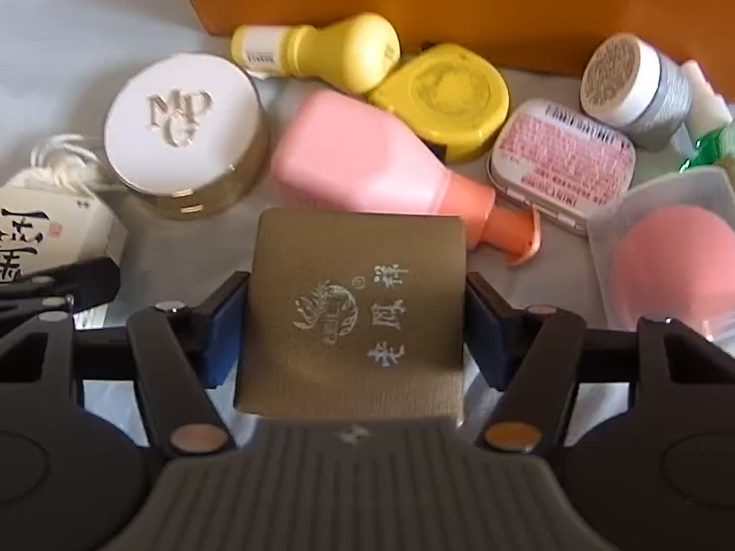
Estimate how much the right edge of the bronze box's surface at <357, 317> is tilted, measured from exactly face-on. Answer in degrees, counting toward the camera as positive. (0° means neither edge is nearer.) 3
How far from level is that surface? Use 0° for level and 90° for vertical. 4°
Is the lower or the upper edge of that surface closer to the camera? the lower edge
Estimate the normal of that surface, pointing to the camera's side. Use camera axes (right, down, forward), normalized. (-0.03, -0.27, -0.96)
